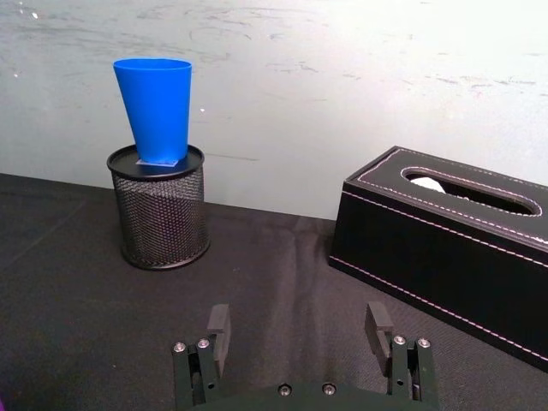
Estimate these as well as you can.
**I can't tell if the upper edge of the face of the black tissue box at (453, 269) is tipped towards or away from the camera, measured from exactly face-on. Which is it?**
Towards.

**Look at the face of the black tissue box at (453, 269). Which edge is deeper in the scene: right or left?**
Left.

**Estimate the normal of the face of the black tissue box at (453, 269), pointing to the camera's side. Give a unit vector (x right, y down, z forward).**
(-0.60, 0.40, -0.69)

